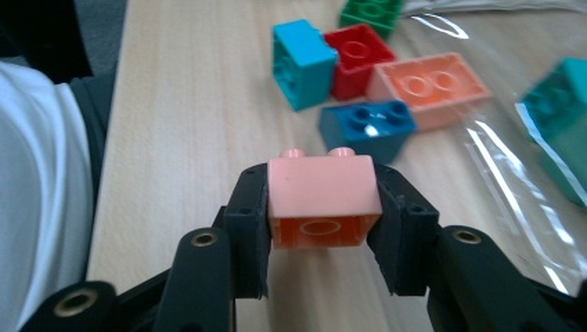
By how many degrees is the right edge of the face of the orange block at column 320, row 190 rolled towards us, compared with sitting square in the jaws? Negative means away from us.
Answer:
1
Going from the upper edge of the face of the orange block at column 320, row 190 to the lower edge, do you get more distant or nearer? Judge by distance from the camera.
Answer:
Nearer.
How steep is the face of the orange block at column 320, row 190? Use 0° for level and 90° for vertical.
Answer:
4 degrees.
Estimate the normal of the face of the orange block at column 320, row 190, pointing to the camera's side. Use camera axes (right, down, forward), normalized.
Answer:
[-0.01, -0.50, -0.87]
